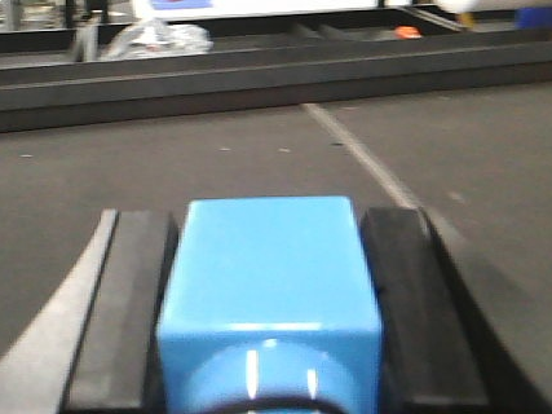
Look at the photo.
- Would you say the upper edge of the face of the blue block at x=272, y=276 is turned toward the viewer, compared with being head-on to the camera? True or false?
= False
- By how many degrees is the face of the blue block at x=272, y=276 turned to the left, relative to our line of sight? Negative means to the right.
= -3
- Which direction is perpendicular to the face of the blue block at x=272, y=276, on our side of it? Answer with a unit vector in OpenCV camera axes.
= [0.04, -0.85, -0.53]
